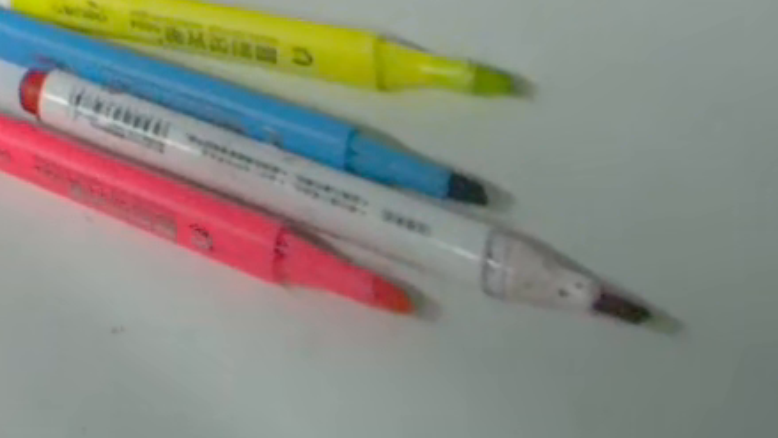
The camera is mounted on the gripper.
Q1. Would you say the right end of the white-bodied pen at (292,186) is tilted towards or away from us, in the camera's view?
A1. Towards us

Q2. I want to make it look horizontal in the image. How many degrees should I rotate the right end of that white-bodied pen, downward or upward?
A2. Turn it upward by 20°

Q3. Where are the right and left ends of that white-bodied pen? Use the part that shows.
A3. (651,315) and (19,87)

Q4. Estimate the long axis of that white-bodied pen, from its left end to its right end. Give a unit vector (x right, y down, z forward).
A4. [0.96, 0.26, -0.13]

